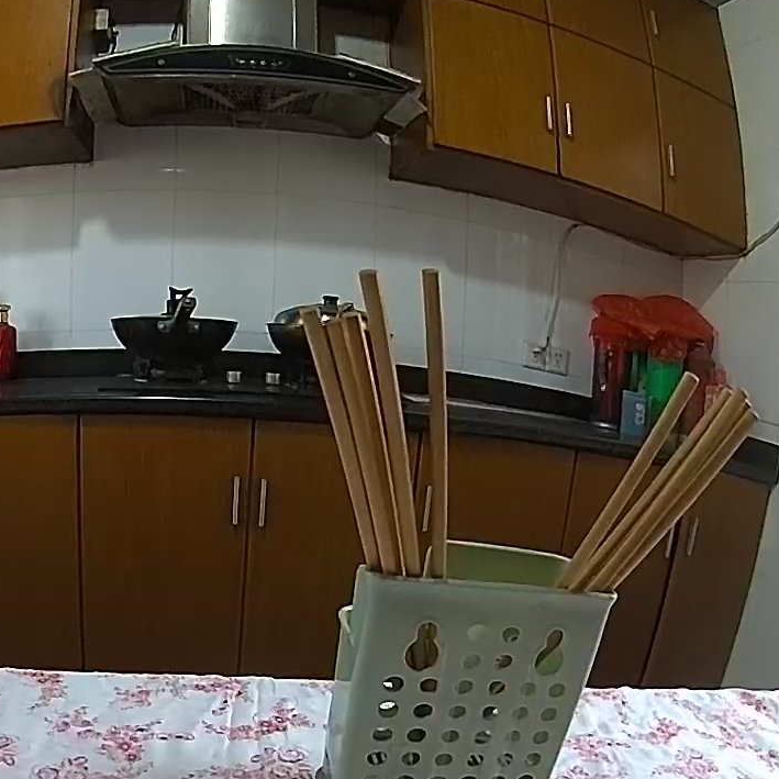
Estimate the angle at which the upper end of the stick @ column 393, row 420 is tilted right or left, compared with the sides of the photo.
Left by 8 degrees
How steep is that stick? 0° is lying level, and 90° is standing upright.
64 degrees
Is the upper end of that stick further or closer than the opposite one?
Closer
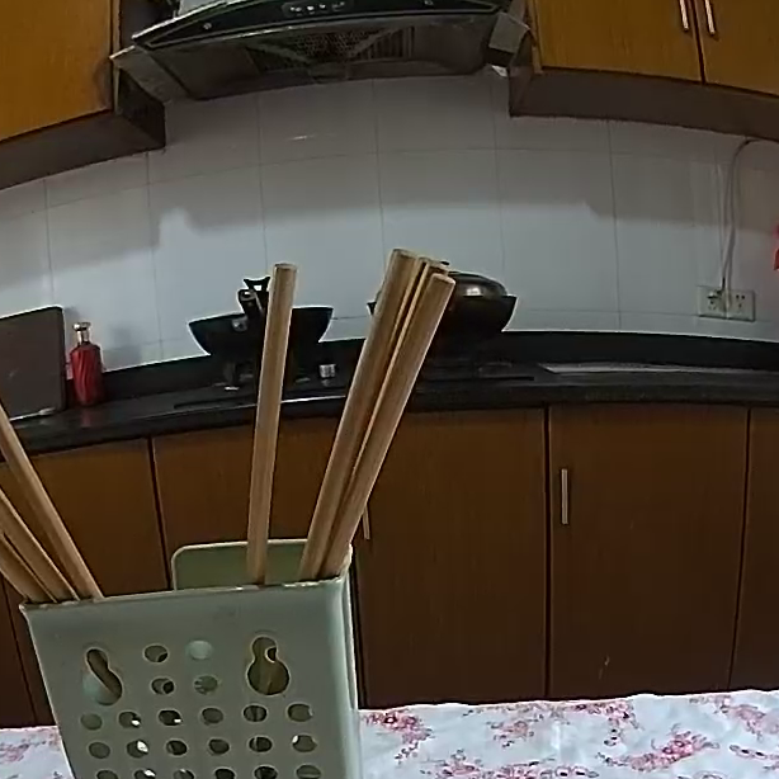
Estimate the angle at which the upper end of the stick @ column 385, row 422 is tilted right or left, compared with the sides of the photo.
Right by 21 degrees
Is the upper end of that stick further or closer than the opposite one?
Closer
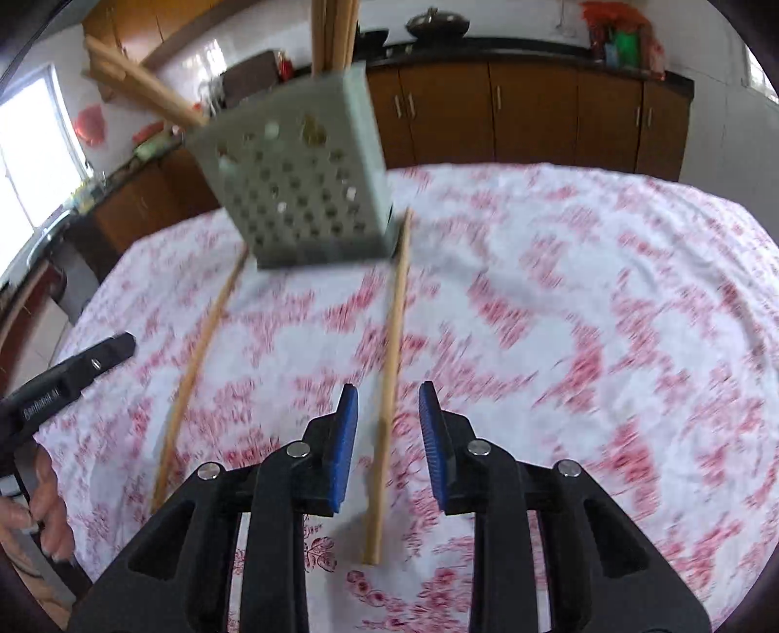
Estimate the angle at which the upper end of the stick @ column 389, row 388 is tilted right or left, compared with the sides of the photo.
Right by 6 degrees
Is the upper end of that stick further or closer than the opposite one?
Further
